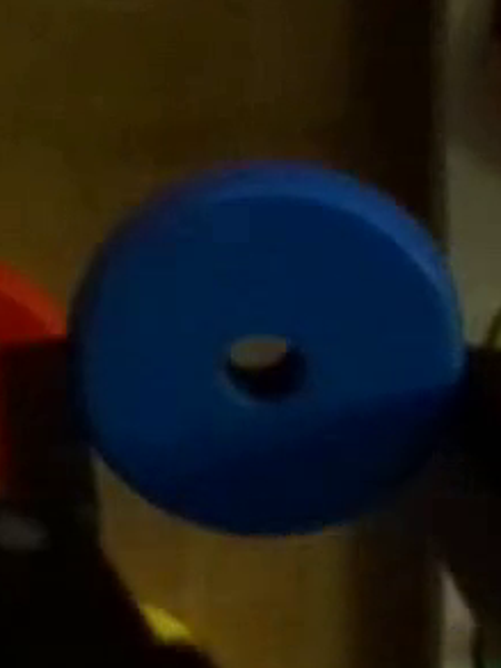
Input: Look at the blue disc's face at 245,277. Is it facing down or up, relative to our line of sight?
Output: down
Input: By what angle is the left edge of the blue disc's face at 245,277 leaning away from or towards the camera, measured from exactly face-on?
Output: towards by 2°
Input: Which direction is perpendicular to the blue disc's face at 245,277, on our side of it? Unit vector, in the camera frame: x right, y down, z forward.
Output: (0.04, 0.24, -0.97)
